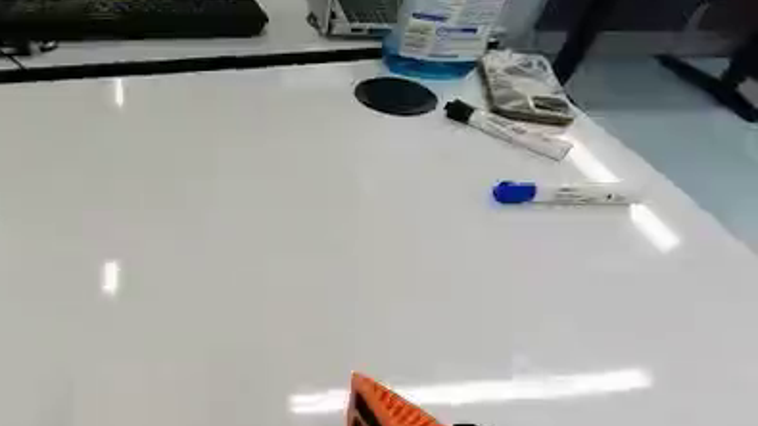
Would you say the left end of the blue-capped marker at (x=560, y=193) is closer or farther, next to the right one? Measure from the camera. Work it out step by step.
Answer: Ends: left (x=493, y=193); right (x=636, y=195)
Axis, right to left (right, down, forward): [-0.89, -0.03, -0.46]
Result: Closer.
